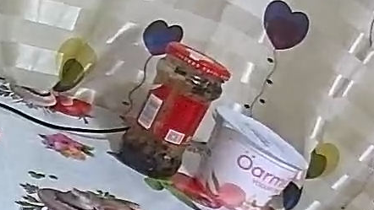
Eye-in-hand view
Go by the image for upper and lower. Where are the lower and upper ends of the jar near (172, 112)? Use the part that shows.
(141, 172) and (202, 53)
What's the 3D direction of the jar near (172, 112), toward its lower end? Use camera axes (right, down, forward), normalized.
(-0.45, 0.87, 0.21)
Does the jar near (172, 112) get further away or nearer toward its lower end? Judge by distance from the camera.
Further away
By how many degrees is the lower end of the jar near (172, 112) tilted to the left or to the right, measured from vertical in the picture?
To the left by 27 degrees
